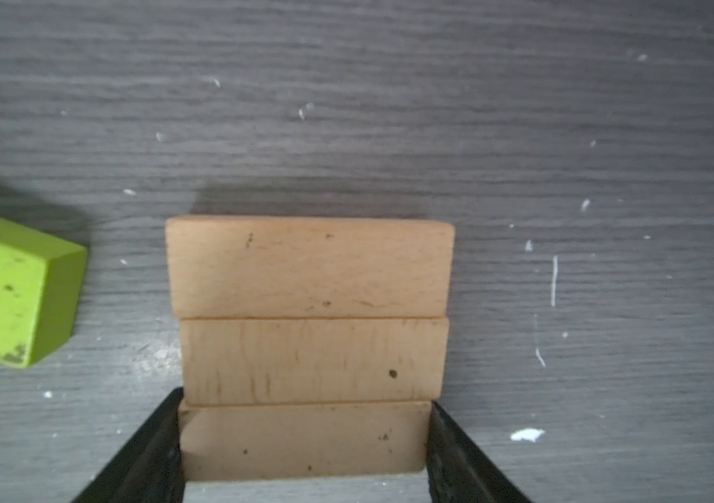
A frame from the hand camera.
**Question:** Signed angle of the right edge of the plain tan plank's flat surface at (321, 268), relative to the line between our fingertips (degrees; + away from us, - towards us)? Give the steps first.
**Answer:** Normal (right, down, forward): (0.19, 0.17, -0.97)
Line between the fingertips: (0.99, 0.00, 0.13)
Result: 3

